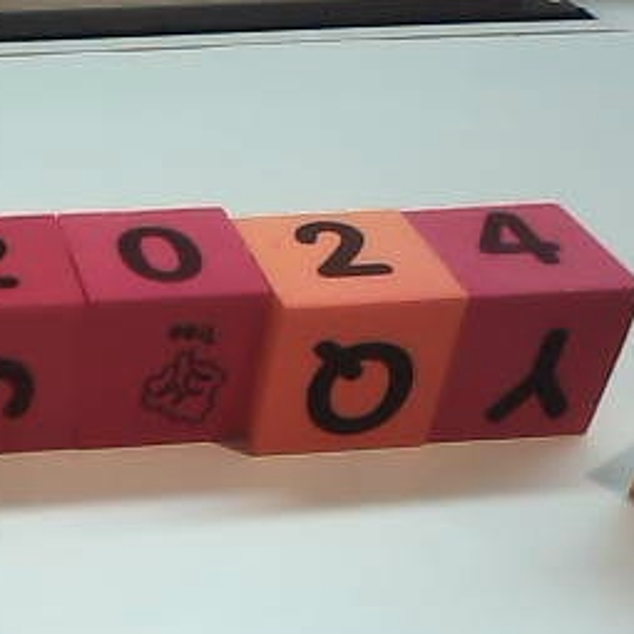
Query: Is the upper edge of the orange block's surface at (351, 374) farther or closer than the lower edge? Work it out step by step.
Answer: Normal (right, down, forward): (0.32, 0.54, -0.78)
Result: closer
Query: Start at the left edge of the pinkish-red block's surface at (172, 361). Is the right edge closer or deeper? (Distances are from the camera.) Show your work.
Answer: Normal (right, down, forward): (0.32, 0.55, -0.77)
Result: deeper
